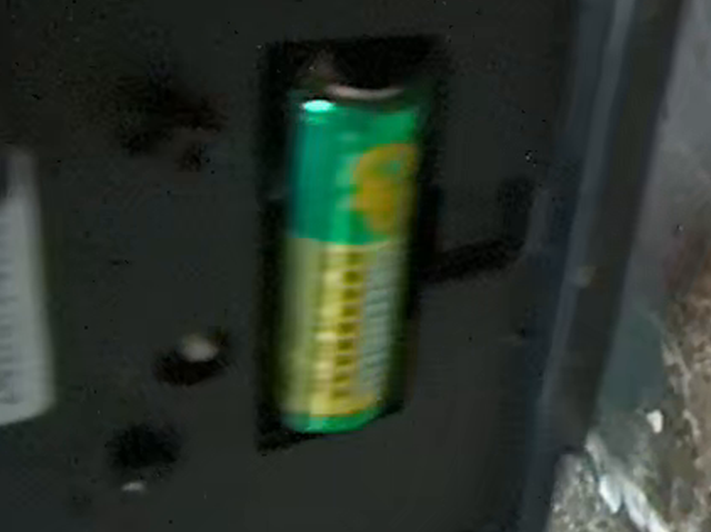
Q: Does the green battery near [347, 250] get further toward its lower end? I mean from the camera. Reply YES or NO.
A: YES
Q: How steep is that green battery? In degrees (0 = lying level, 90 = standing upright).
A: 5 degrees
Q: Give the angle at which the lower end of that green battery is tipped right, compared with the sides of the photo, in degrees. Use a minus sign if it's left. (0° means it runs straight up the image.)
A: -6
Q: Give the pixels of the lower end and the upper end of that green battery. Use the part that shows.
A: [328, 433] and [366, 68]
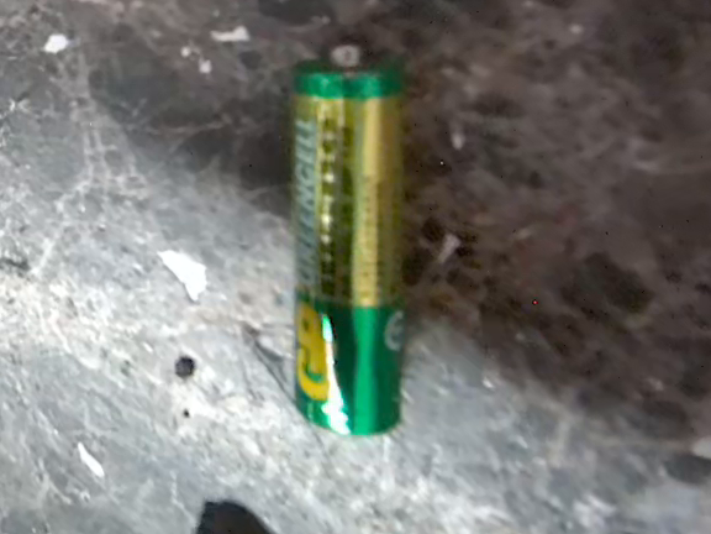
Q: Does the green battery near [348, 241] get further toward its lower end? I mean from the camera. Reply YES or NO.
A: YES
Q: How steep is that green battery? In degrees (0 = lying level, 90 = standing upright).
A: 1 degree
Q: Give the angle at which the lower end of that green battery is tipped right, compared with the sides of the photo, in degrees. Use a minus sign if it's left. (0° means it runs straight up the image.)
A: 0
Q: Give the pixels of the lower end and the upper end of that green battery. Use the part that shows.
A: [349, 433] and [347, 62]
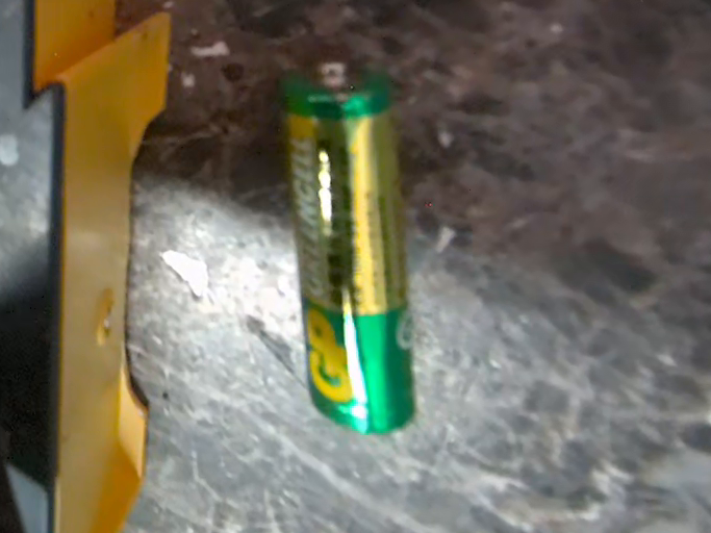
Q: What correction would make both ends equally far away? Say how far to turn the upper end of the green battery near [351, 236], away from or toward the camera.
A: turn it away from the camera by 27 degrees
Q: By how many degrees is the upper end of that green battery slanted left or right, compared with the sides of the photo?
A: left by 6 degrees
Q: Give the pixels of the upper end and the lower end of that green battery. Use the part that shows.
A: [333, 61] and [371, 434]
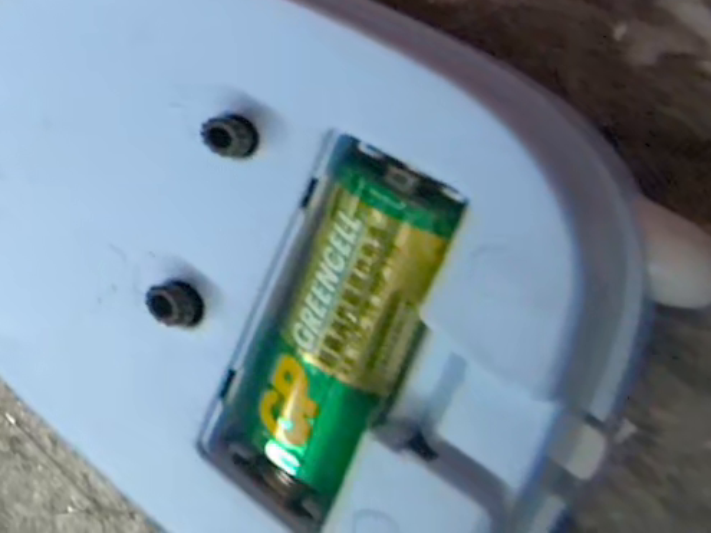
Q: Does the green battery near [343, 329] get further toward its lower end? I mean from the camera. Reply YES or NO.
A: YES
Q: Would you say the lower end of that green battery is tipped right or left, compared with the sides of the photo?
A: left
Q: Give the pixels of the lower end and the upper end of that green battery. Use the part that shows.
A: [275, 494] and [409, 167]
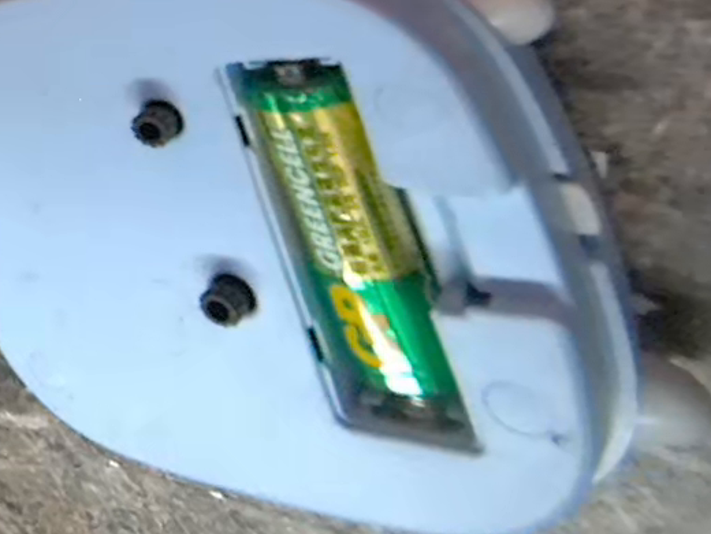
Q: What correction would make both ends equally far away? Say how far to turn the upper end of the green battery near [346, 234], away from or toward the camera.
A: turn it away from the camera by 22 degrees
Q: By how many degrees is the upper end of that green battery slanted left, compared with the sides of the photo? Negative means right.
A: 20
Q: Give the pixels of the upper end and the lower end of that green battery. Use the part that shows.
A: [283, 60] and [418, 434]
